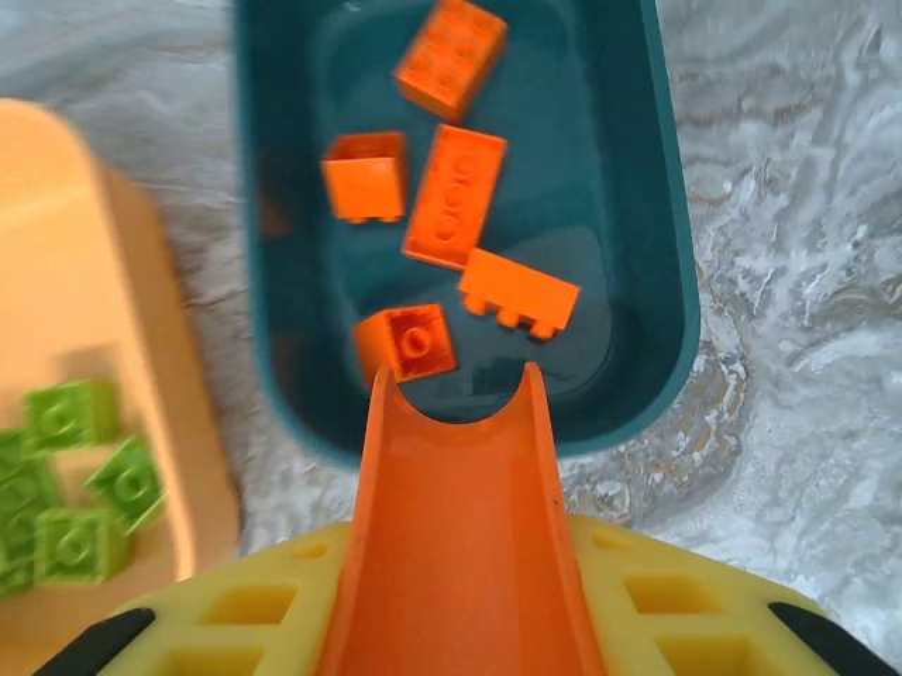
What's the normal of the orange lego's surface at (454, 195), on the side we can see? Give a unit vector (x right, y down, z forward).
(-0.05, -0.06, -1.00)
